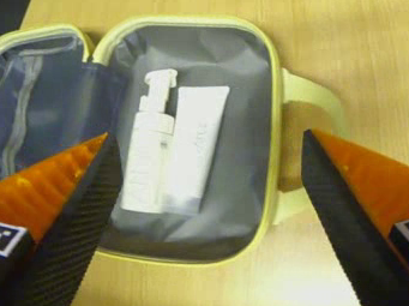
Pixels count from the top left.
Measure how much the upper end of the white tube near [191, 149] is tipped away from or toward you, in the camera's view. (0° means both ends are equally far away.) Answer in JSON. {"direction": "away", "degrees": 3}
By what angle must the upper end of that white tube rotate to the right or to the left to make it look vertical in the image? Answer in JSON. {"turn": "left", "degrees": 12}
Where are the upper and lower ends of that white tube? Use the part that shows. [205, 83] and [177, 213]
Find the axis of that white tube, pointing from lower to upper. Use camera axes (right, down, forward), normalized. (0.17, -0.98, 0.05)
